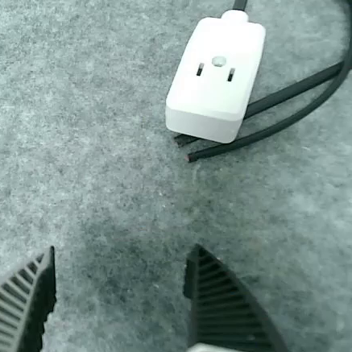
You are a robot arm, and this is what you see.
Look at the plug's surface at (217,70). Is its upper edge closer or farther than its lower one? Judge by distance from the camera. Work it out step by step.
Normal (right, down, forward): (0.05, -0.37, -0.93)
Result: Farther.

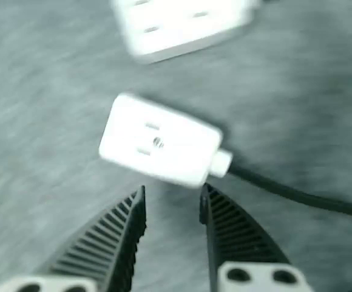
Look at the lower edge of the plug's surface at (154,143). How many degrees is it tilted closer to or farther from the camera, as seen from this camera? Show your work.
Normal (right, down, forward): (-0.06, 0.07, -1.00)
Result: Farther from the camera by 3 degrees.

